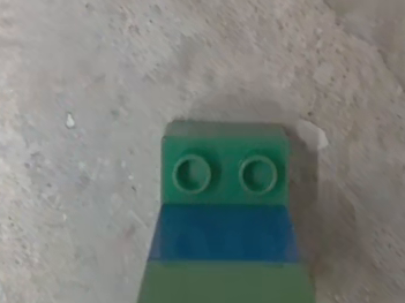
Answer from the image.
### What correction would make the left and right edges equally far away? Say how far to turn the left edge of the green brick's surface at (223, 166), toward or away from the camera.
turn it 2 deg toward the camera

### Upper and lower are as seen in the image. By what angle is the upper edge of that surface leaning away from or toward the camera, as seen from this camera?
2 deg away

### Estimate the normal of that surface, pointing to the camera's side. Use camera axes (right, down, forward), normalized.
(-0.06, -0.06, -1.00)

